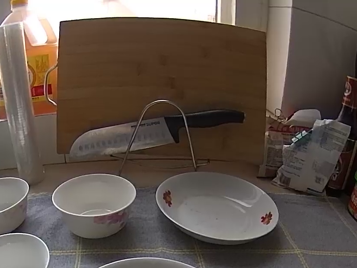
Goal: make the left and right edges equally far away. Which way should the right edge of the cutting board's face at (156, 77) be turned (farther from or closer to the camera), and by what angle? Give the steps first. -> Normal (right, down, forward): (0.08, -0.03, -1.00)
Result: turn it closer to the camera by 1°
